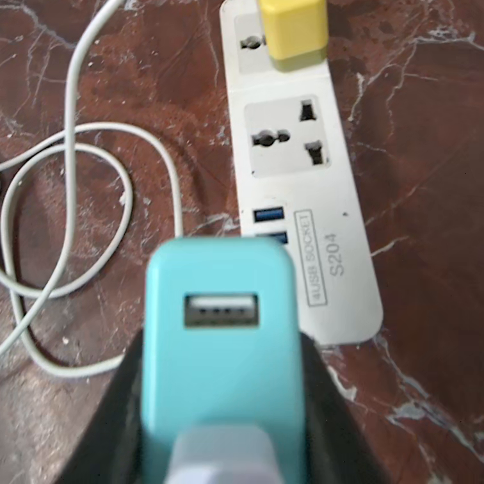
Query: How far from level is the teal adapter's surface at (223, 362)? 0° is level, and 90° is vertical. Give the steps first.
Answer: Normal (right, down, forward): (0.06, -0.11, -0.99)
Up: (-0.14, -0.19, -0.97)
Result: 12°.
